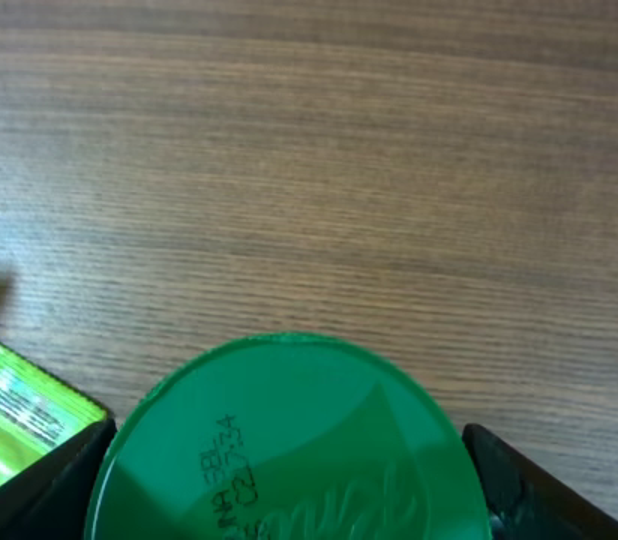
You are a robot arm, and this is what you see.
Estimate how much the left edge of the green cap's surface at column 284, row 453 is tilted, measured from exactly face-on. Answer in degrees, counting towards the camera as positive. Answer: 1
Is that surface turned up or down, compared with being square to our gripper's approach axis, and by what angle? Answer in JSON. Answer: {"direction": "up", "degrees": 37}
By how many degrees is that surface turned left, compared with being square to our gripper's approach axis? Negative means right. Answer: -2
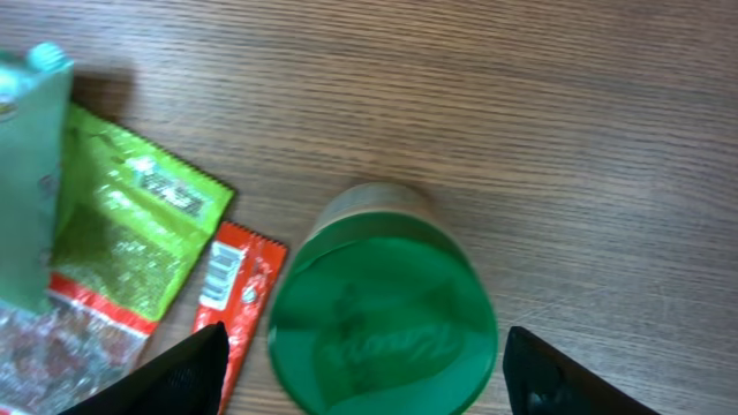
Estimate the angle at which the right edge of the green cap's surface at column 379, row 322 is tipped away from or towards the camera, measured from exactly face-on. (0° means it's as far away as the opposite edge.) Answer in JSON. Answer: {"direction": "towards", "degrees": 1}
